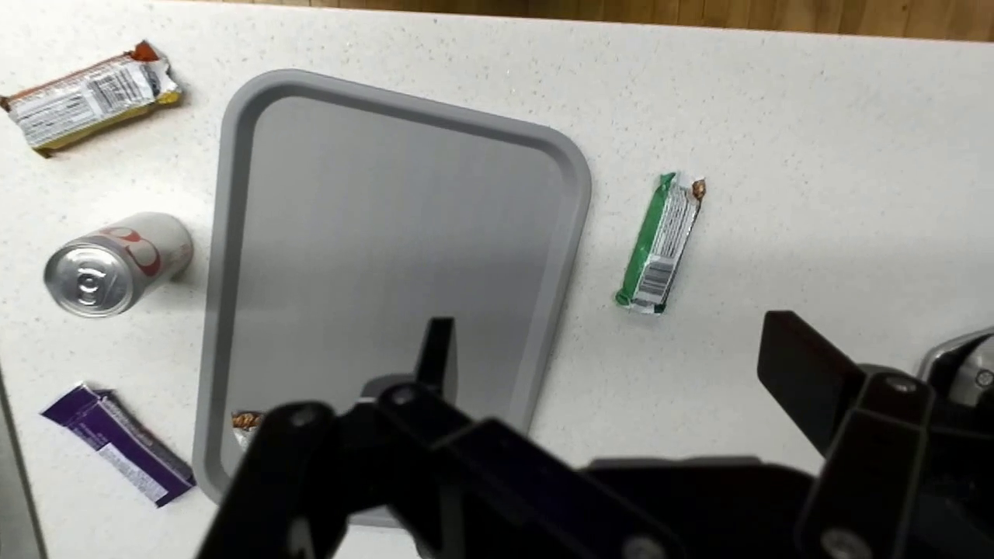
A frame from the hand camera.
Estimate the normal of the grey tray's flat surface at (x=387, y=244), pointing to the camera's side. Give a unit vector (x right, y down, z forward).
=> (0.12, 0.30, -0.94)
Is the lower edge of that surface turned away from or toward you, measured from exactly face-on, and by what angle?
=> 14 degrees away from me
